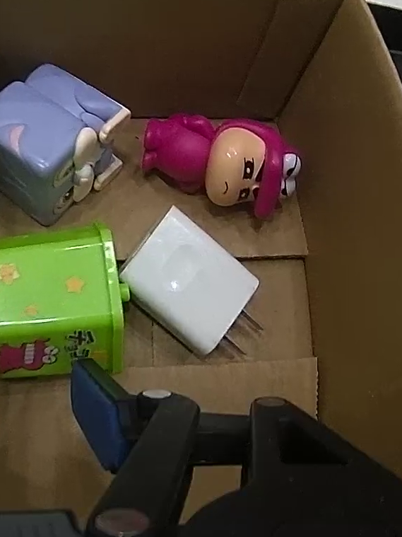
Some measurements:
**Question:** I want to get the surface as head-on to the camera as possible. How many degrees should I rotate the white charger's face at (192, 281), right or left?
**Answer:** Turn it left by 19 deg.

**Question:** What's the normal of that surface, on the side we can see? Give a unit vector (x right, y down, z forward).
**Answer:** (0.34, -0.13, -0.93)

